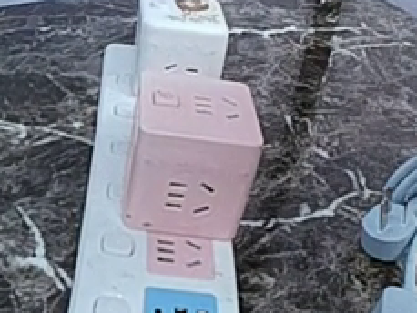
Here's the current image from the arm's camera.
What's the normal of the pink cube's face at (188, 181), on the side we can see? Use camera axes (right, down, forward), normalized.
x=0.07, y=0.57, z=-0.82
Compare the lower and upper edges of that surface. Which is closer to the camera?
upper
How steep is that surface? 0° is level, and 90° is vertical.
90 degrees
